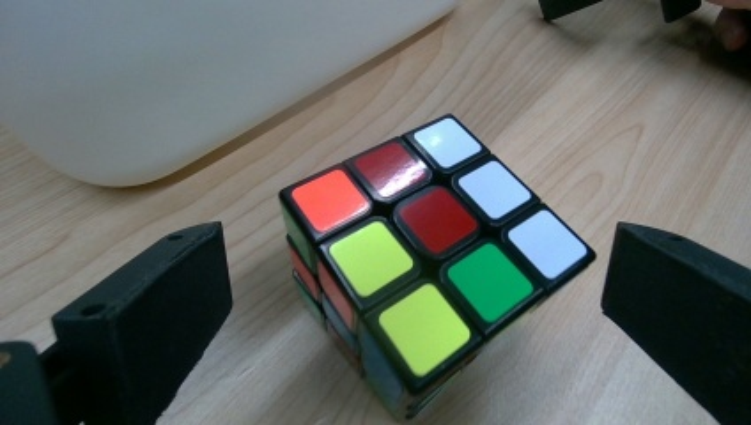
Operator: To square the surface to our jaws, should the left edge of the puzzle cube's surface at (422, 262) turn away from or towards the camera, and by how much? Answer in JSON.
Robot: {"turn": "away", "degrees": 4}
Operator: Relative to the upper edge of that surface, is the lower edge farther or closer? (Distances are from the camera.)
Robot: closer
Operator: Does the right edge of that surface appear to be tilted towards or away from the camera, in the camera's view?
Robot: away
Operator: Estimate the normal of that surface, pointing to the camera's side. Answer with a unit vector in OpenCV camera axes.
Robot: [0.07, -0.54, -0.84]
